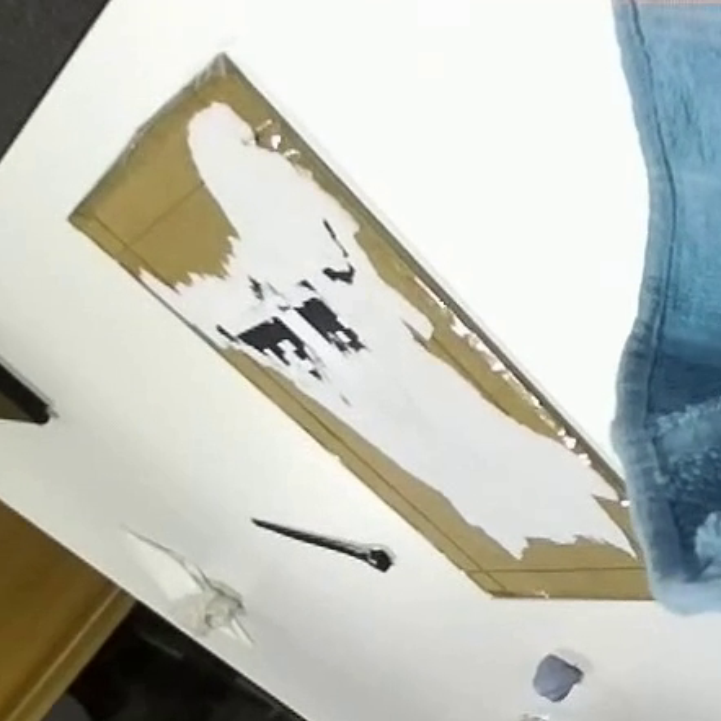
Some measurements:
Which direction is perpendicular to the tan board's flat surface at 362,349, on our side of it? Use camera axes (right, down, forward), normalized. [-0.58, 0.71, -0.41]
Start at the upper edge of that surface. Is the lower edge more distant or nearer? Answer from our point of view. more distant
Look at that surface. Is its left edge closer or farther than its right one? farther
